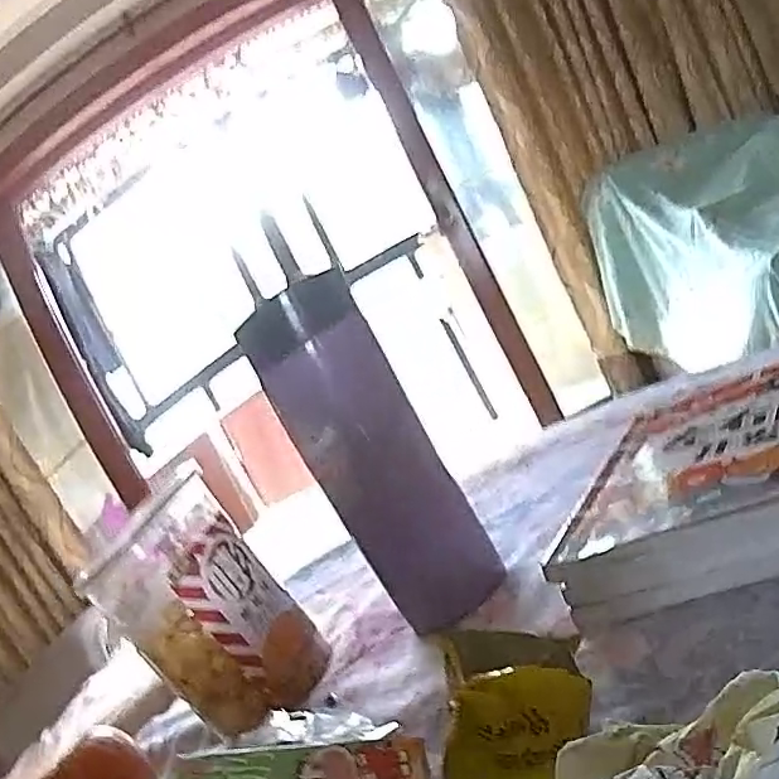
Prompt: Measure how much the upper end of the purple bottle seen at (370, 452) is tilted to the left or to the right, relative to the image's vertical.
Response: 29° to the left

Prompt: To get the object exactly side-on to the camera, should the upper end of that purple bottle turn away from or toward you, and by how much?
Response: Turn it 5° away from me

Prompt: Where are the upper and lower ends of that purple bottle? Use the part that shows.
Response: (284, 287) and (465, 615)

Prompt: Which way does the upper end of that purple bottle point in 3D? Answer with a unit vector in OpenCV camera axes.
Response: x=-0.49, y=-0.87, z=-0.03

